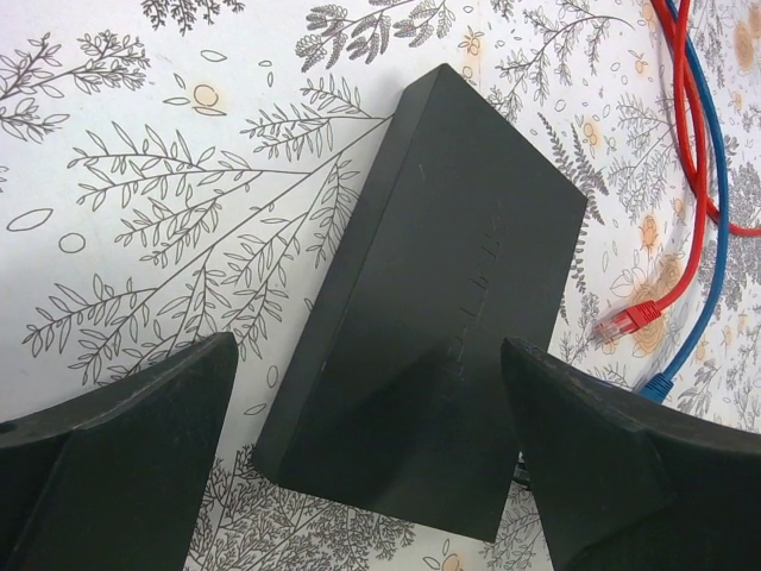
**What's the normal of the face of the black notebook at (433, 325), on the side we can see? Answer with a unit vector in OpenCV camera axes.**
x=0.55, y=-0.04, z=-0.83

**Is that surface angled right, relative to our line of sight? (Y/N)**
Y

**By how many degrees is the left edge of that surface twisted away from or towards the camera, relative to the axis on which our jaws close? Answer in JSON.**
{"direction": "towards", "degrees": 32}

